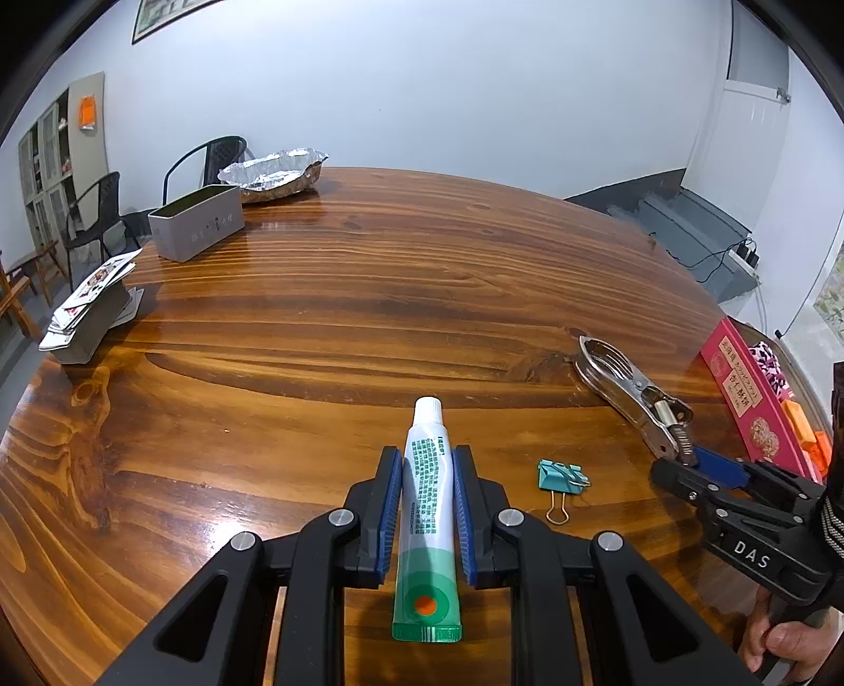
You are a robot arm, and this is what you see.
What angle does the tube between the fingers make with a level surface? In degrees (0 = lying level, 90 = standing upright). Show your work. Ends: lower (x=425, y=642); upper (x=428, y=397)
Axis, upper to lower (right, down, forward): (-0.02, 0.57, -0.82)
Up: (0.12, -0.74, -0.67)
Result: 7 deg
